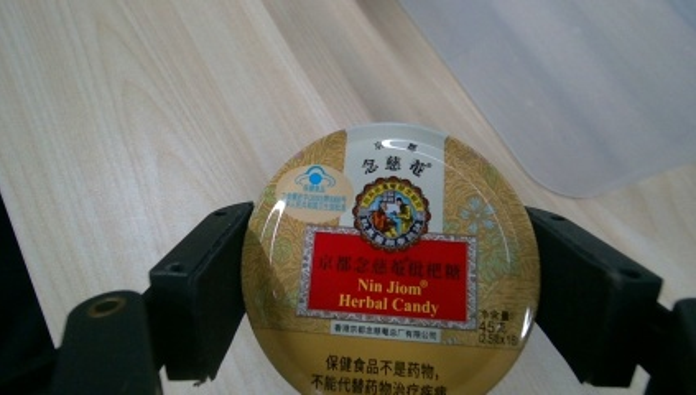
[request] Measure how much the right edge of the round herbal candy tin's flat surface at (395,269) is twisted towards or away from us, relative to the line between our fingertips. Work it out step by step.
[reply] Normal (right, down, forward): (-0.05, -0.18, -0.98)
Line between the fingertips: (1.00, 0.01, 0.01)
Result: 4° towards
